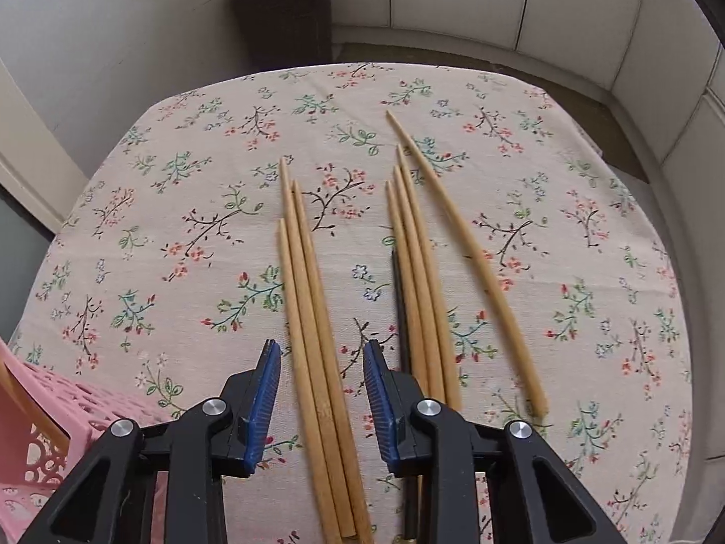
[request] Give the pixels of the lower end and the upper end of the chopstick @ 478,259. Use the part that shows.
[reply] 541,419 and 386,112
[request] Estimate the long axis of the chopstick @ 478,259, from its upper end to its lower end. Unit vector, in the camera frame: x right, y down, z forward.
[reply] [0.32, 0.86, -0.40]
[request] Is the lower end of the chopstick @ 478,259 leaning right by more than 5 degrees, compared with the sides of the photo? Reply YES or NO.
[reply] YES
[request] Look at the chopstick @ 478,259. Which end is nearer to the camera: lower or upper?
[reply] Lower.
